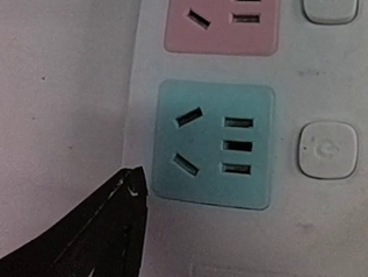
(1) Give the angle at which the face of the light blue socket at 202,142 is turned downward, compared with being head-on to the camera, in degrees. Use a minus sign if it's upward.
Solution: 2
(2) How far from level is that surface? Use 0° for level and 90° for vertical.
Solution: 0°
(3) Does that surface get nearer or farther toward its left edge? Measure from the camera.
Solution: farther
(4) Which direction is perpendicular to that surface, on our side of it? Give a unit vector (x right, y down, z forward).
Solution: (-0.37, 0.01, -0.93)
